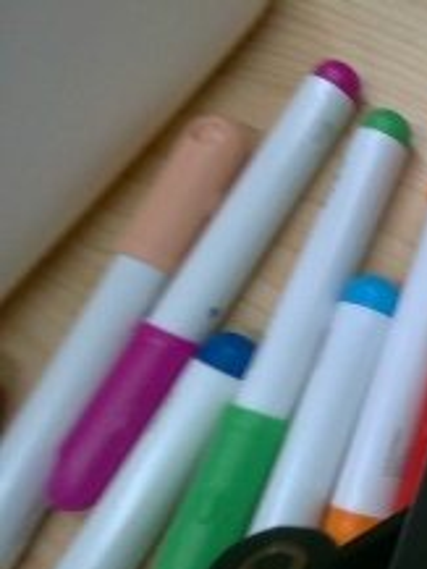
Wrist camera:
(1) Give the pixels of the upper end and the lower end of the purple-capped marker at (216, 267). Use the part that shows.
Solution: (351, 69) and (55, 505)
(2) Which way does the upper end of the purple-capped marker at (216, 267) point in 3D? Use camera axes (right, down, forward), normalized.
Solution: [0.51, -0.86, 0.04]
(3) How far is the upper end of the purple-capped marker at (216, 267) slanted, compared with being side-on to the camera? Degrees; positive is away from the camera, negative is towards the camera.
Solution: 4
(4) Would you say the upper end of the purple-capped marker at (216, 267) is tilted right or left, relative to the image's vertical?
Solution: right
